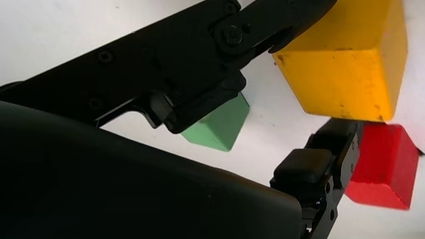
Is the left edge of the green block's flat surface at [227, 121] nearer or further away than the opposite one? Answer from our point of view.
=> Nearer.
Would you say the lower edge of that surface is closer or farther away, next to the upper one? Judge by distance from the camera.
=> Farther away.
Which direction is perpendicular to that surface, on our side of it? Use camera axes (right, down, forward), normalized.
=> (0.82, 0.13, -0.55)
